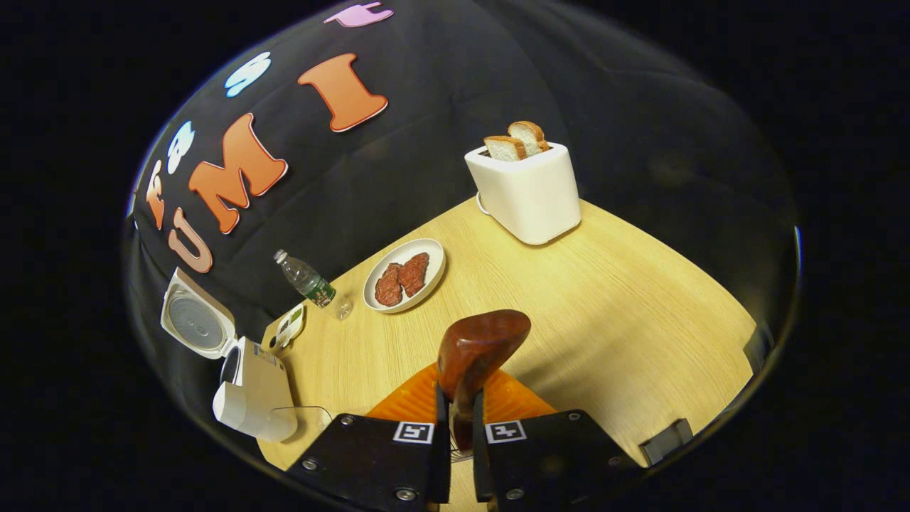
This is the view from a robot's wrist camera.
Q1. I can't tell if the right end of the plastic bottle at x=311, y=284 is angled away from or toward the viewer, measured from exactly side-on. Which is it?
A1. away

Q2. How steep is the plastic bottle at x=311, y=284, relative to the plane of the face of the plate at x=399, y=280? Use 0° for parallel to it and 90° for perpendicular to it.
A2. 81°

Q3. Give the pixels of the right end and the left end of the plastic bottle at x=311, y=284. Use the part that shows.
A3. x=348, y=314 and x=276, y=252

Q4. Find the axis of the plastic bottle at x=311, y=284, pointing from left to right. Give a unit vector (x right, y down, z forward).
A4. (0.51, 0.71, 0.48)

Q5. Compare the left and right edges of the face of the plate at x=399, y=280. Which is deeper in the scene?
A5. left

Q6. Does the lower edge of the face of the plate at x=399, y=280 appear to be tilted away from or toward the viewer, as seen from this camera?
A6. toward

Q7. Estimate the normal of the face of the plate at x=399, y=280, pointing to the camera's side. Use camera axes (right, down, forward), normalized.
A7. (-0.45, -0.64, -0.62)

